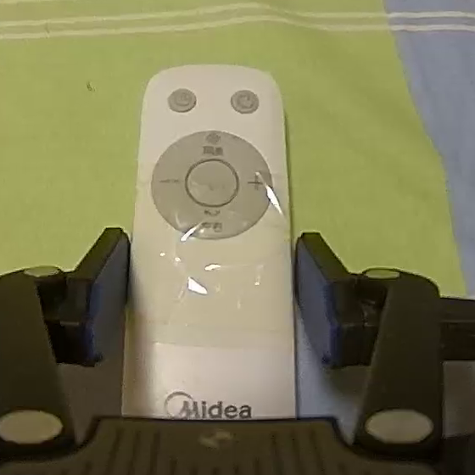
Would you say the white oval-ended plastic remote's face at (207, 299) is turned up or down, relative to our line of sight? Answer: up
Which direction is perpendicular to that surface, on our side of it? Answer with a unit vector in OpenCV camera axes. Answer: (0.02, -0.34, -0.94)
